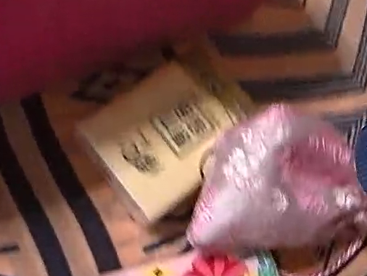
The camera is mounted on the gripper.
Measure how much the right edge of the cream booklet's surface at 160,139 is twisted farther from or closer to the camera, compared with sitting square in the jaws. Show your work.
Normal (right, down, forward): (0.24, -0.27, -0.93)
Line between the fingertips: (1.00, 0.00, 0.04)
Result: 12° farther.
